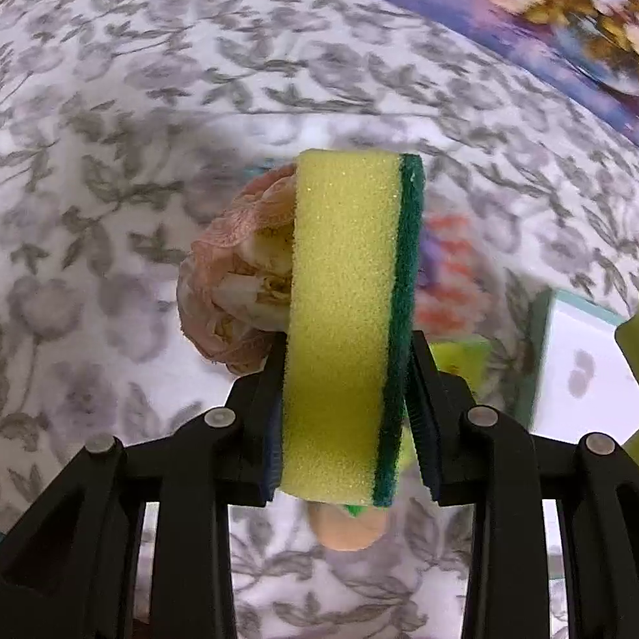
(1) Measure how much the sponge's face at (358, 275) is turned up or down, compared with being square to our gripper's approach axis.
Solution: 19° up.
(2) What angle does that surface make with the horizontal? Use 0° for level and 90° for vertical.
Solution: 28°.
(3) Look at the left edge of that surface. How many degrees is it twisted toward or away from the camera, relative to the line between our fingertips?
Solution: 7° away from the camera.
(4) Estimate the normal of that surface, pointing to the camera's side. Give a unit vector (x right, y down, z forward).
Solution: x=-0.17, y=0.13, z=-0.98
